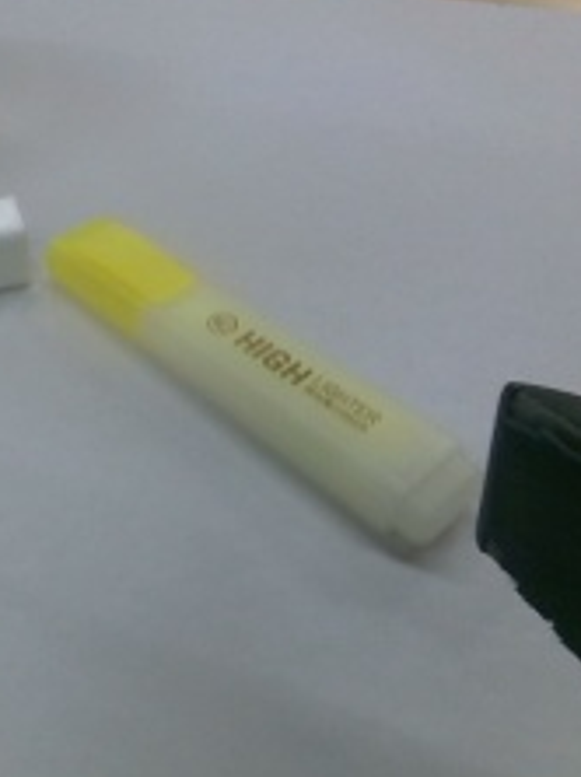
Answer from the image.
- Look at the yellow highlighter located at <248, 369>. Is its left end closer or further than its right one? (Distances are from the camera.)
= Further.
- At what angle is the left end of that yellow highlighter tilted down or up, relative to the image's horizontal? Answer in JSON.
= {"direction": "up", "degrees": 36}
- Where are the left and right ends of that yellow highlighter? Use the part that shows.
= <60, 230> and <457, 523>
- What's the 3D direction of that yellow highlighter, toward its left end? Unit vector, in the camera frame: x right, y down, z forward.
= (-0.73, -0.55, 0.41)
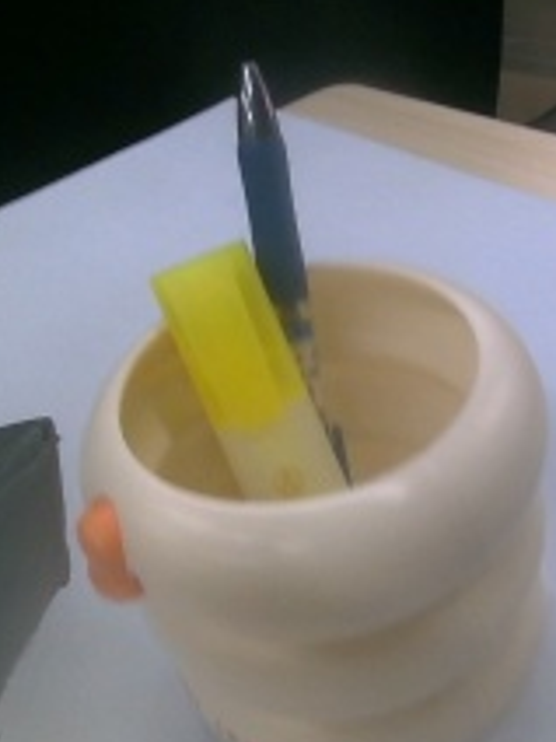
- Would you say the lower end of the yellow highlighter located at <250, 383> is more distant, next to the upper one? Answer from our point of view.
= Yep.
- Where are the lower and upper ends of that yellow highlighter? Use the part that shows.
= <302, 506> and <198, 258>
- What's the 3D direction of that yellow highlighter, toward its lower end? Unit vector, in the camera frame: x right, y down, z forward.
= (0.37, 0.90, 0.23)
